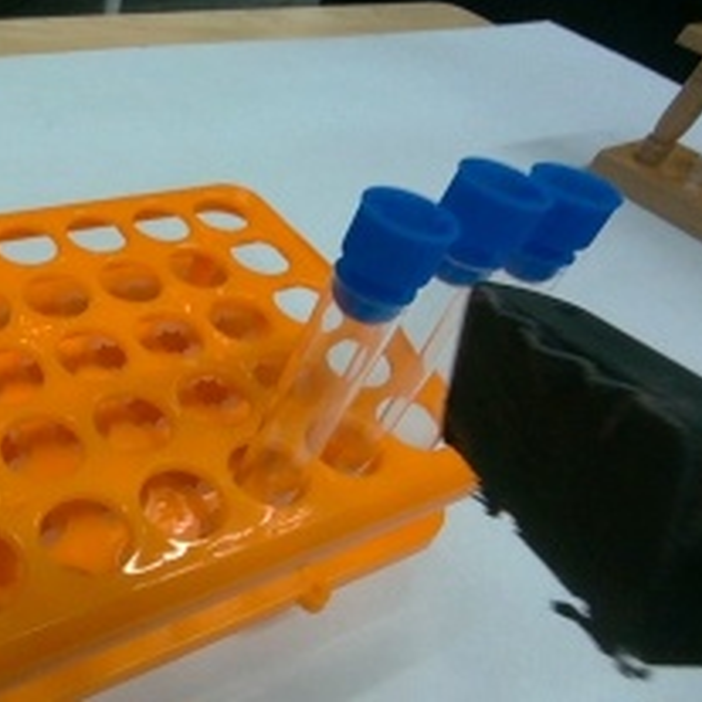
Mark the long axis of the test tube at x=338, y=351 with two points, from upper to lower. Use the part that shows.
x=422, y=199 and x=256, y=496
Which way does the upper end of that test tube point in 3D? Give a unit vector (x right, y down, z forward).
[0.37, -0.66, -0.65]
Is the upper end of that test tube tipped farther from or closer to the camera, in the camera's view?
Closer
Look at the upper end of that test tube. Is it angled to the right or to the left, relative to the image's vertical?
Right
